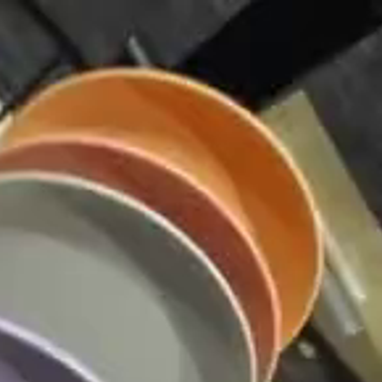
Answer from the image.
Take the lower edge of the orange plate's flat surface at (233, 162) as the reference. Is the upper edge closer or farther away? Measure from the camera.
closer
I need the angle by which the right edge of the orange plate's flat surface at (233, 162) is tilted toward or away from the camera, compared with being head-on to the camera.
toward by 14°
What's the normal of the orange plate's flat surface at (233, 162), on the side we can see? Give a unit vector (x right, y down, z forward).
(-0.24, 0.48, -0.85)
